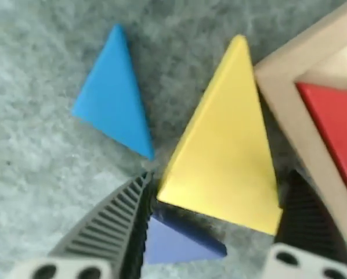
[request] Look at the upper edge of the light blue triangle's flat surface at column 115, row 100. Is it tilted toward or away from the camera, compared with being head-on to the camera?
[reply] toward
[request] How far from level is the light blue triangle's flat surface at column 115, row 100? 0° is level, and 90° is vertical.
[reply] 3 degrees
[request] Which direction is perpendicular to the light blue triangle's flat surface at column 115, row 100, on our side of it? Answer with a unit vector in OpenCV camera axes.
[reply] x=-0.04, y=0.39, z=-0.92
